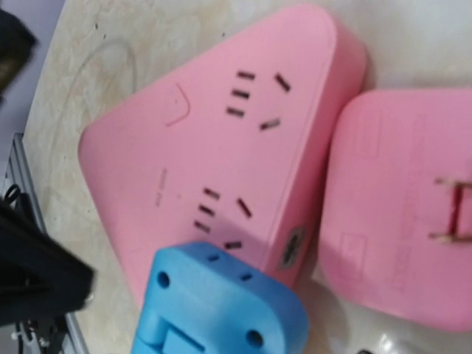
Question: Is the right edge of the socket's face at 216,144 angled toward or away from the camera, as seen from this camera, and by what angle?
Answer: Toward the camera by 38°

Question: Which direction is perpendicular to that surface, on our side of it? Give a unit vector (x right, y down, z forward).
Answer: x=-0.57, y=-0.02, z=-0.82

